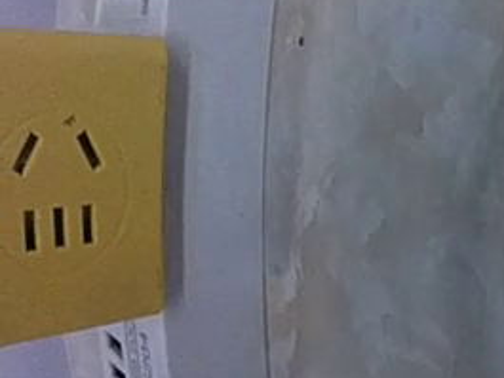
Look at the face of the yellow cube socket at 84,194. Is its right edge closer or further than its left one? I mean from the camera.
further
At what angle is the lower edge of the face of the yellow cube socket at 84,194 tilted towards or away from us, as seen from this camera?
away by 13 deg
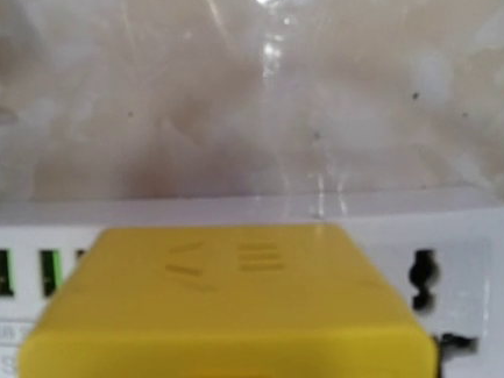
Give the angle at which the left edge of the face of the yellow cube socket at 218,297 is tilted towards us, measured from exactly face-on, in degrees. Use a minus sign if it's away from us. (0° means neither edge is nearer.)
0
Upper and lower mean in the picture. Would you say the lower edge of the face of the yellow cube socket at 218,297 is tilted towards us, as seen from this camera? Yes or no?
yes
